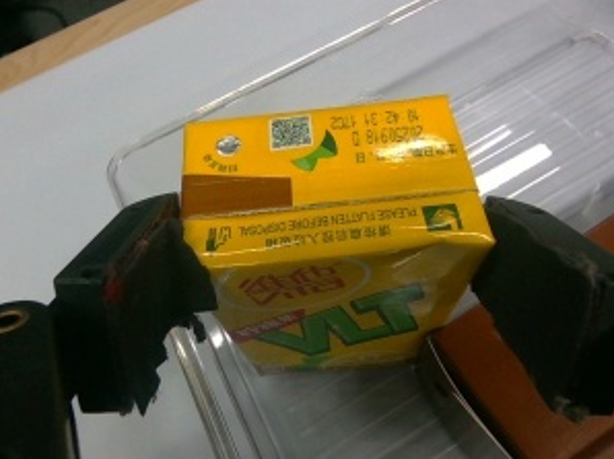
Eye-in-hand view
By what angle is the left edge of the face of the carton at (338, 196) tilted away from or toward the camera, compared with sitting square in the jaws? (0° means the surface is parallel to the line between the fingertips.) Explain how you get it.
Normal (right, down, forward): x=-0.04, y=-0.37, z=-0.93
Line between the fingertips: x=1.00, y=0.00, z=0.04
Result: Away from the camera by 5 degrees

